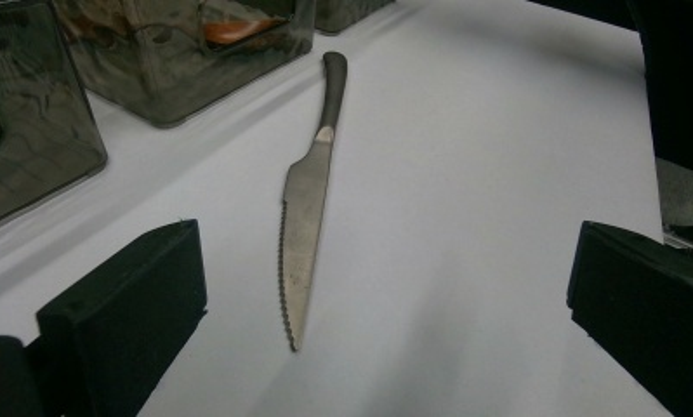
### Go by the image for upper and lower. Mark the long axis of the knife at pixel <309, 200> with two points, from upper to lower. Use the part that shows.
<339, 53> and <279, 348>

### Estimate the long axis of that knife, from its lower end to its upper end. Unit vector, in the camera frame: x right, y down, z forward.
x=0.08, y=-0.73, z=0.68

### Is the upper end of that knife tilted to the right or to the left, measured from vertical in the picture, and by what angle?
12 degrees to the right.

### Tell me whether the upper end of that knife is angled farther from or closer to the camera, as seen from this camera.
Farther from the camera.

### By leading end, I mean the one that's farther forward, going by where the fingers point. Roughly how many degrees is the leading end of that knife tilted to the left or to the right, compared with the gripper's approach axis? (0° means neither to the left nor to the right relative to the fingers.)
5 degrees to the right.

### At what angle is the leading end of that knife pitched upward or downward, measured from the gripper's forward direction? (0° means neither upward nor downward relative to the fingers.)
30 degrees upward.

